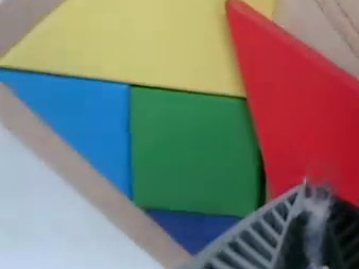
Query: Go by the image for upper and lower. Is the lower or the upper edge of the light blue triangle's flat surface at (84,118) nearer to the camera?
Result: the upper edge
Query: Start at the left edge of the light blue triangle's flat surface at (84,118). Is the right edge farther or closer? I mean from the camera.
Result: closer
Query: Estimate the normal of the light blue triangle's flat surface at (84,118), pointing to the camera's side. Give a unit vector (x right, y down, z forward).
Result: [-0.30, 0.39, -0.87]
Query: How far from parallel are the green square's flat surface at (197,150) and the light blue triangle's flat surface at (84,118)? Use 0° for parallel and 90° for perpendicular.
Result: 1 deg
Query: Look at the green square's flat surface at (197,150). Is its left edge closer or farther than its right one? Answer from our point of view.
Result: farther
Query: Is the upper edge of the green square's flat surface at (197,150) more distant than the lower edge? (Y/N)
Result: N
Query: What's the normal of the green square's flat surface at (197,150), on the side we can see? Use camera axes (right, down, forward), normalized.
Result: [-0.31, 0.37, -0.88]
